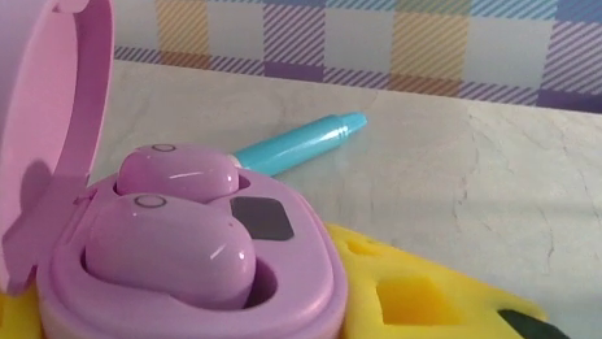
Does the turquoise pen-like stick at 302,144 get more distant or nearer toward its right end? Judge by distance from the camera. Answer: More distant.
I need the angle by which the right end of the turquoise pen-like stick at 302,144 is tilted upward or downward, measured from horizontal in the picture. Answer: 23° upward.
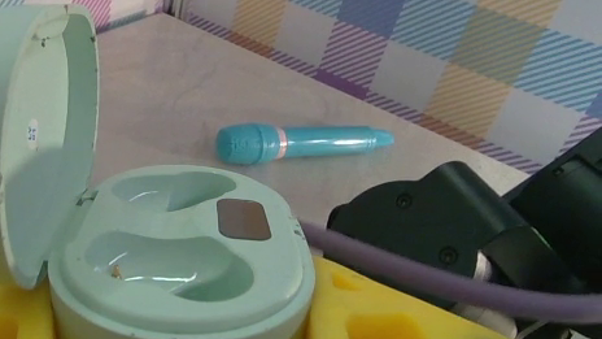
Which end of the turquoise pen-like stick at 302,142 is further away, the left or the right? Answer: The right end.
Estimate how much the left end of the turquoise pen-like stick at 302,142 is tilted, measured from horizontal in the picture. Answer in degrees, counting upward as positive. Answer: -2
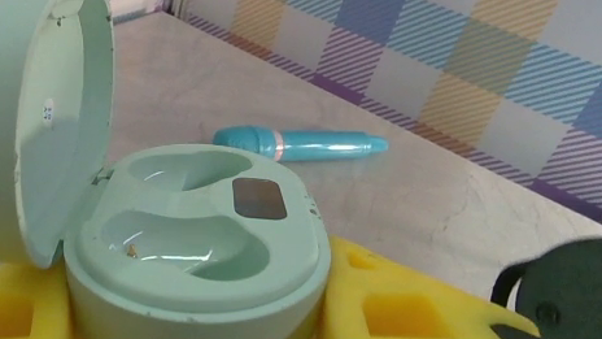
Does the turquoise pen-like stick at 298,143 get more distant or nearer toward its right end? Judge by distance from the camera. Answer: More distant.
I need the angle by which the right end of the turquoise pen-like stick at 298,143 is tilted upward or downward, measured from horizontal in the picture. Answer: 4° downward.
